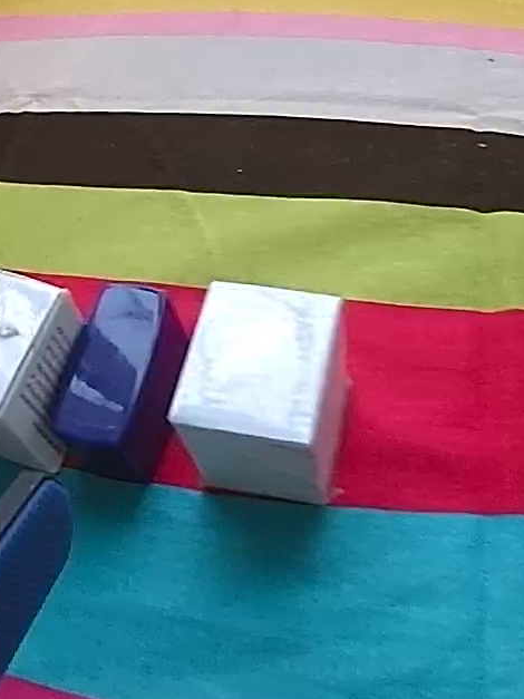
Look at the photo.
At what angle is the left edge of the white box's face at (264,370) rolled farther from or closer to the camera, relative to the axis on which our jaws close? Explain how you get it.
Normal (right, down, forward): [-0.12, -0.48, -0.87]
Line between the fingertips: [0.99, 0.01, -0.12]
Result: Farther by 1 degree

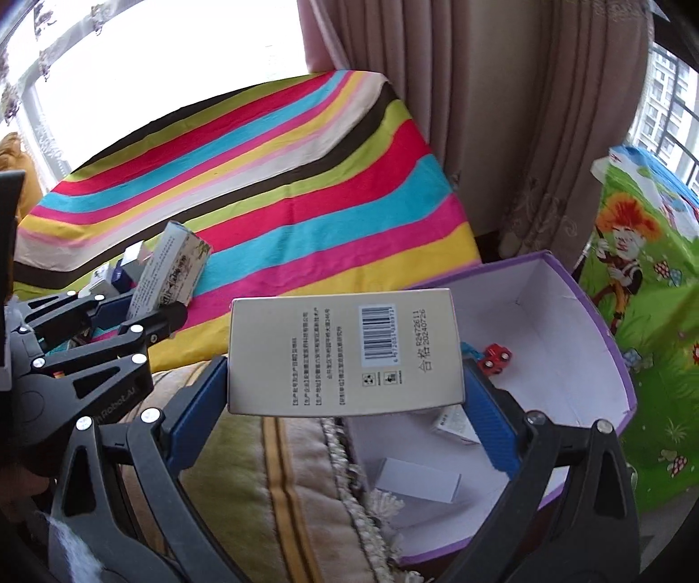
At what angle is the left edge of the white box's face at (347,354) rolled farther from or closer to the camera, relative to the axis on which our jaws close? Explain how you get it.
Normal (right, down, forward): [0.01, -0.34, -0.94]
Line between the fingertips: [1.00, 0.00, 0.02]
Result: Farther by 1 degree

